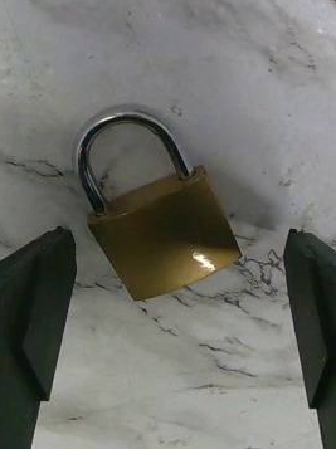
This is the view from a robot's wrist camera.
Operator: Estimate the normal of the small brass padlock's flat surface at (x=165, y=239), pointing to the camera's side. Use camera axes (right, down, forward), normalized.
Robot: (0.06, 0.50, -0.86)
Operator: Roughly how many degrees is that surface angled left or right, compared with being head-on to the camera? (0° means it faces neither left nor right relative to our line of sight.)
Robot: right by 4°
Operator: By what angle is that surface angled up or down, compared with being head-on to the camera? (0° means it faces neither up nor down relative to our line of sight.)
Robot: down by 32°
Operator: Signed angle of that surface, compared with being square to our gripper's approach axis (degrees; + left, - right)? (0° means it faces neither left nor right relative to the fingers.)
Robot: -8
